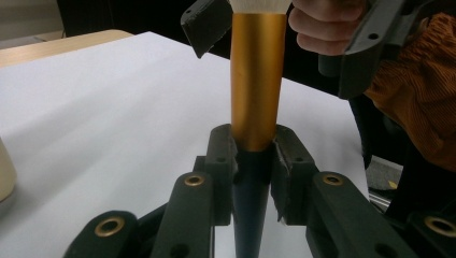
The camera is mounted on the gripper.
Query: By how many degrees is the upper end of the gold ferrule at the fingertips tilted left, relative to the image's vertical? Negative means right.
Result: -4
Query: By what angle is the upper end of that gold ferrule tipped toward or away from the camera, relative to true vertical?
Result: 9 deg away.
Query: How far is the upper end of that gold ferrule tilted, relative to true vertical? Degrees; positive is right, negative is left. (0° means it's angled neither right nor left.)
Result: -14
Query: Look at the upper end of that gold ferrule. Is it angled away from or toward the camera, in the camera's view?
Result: Toward.
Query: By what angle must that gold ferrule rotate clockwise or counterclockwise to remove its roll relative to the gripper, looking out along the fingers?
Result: 0 deg.
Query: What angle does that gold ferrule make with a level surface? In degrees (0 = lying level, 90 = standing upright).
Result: 73 deg.
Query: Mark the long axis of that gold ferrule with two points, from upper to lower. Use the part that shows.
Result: x=262, y=13 and x=254, y=151
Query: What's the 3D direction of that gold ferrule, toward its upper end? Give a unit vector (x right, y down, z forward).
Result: x=0.01, y=-0.91, z=-0.41
